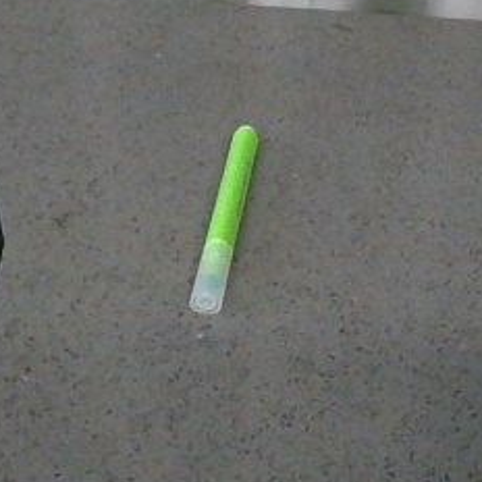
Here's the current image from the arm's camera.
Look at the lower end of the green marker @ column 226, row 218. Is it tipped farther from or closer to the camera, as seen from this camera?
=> closer
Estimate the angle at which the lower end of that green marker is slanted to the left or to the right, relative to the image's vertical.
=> 13° left
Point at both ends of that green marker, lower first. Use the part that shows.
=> column 203, row 313 and column 248, row 126
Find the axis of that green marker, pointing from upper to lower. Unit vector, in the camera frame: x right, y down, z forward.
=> (-0.15, 0.71, -0.69)
